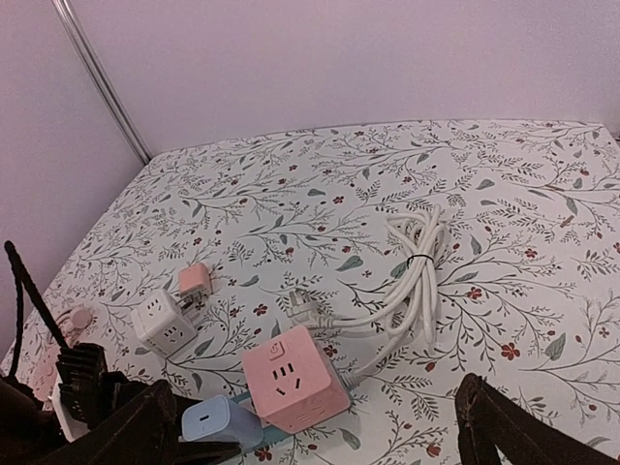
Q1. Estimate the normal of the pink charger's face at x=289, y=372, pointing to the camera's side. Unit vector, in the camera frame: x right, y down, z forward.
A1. (-0.31, -0.68, -0.66)

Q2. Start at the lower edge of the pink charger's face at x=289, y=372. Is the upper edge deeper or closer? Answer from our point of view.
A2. deeper

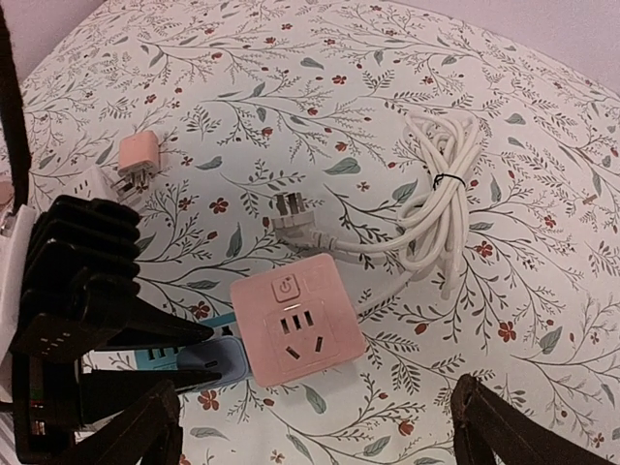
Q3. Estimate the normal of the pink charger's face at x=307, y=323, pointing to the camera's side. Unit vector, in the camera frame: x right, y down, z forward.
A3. (-0.03, -0.40, -0.92)

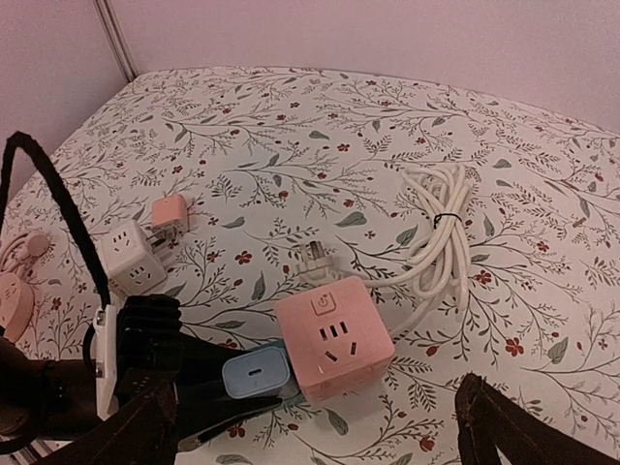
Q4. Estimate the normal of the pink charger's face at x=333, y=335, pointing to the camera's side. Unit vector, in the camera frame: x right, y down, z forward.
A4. (-0.08, -0.57, -0.82)

